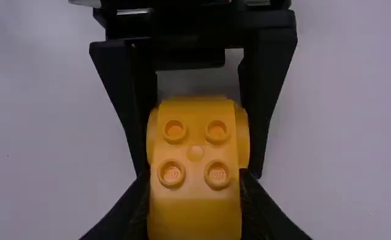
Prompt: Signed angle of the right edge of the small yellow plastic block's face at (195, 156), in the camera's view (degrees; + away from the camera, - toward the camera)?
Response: -3

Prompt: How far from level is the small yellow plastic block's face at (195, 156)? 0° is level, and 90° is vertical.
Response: 5°

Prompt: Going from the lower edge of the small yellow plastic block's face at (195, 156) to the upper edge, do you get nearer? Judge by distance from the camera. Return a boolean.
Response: False

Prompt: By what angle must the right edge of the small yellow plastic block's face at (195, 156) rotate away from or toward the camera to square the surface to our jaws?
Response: Turn it away from the camera by 2°

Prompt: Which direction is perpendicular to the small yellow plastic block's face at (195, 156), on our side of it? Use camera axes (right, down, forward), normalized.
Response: x=-0.05, y=-0.41, z=-0.91

